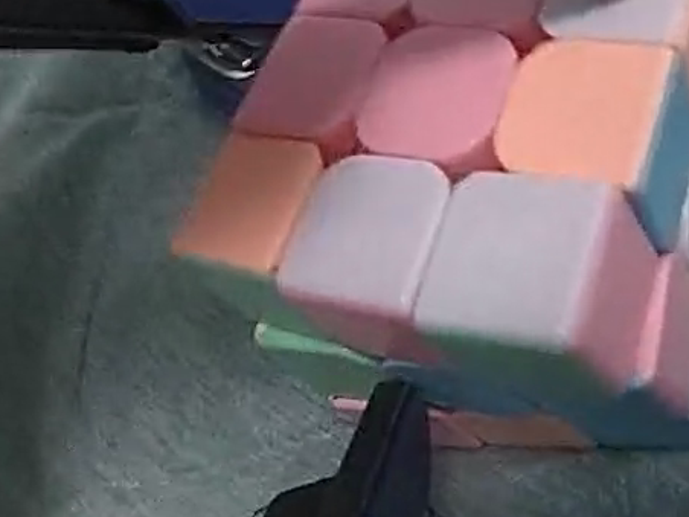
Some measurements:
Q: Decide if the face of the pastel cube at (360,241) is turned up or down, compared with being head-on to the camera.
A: up
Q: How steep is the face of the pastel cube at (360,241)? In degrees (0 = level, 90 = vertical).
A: 3 degrees
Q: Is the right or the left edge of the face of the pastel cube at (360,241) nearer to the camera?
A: the right edge
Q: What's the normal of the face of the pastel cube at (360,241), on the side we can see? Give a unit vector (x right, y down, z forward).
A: x=-0.46, y=-0.43, z=-0.78
